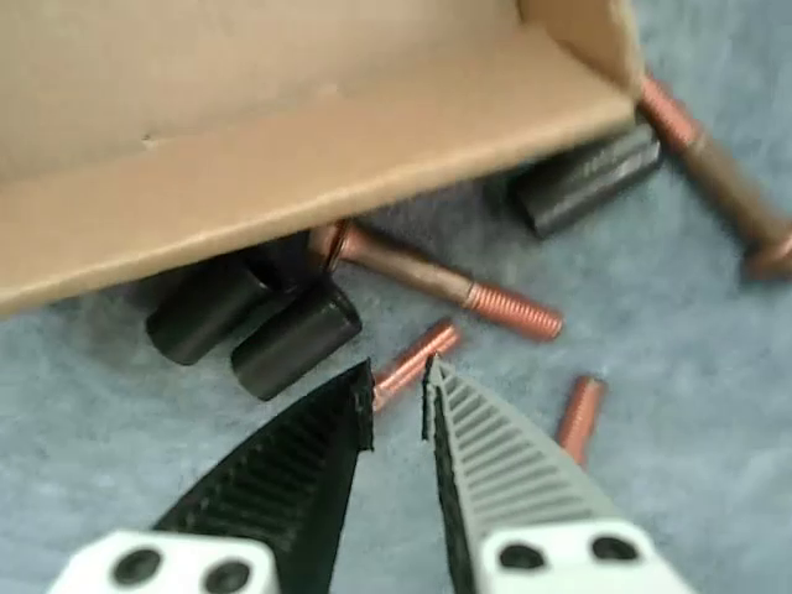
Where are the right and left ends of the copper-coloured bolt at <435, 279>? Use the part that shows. <559, 332> and <314, 228>
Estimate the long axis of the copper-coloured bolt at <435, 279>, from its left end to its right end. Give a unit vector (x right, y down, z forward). x=0.91, y=0.38, z=0.18
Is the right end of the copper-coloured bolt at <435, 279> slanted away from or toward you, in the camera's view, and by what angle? Away from me by 14°.
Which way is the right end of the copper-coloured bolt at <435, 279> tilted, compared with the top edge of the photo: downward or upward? Downward.
